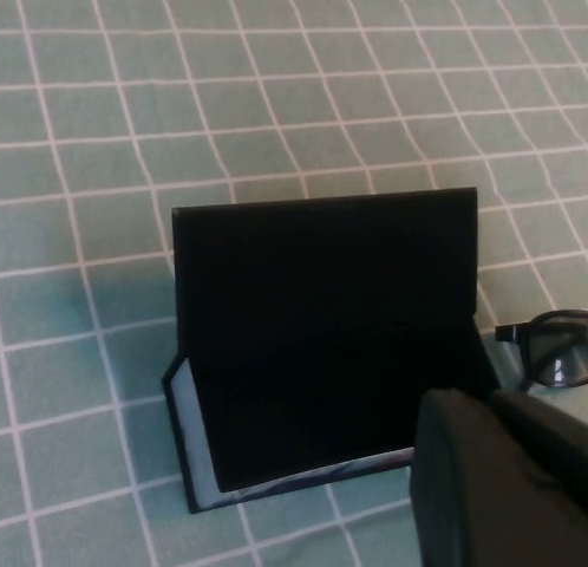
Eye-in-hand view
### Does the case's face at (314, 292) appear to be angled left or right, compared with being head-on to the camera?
Right

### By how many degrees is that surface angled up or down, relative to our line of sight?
Down by 7°

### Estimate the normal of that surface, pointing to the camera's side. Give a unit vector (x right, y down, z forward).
(0.39, 0.10, -0.91)

